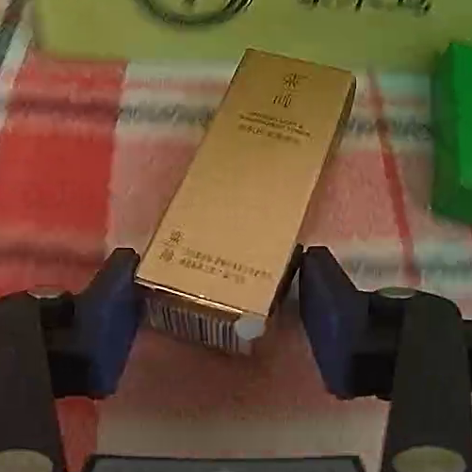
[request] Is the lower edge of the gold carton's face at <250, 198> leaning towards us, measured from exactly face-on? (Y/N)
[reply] Y
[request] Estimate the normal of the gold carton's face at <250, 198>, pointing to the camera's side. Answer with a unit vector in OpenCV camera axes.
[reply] x=0.10, y=-0.54, z=-0.84
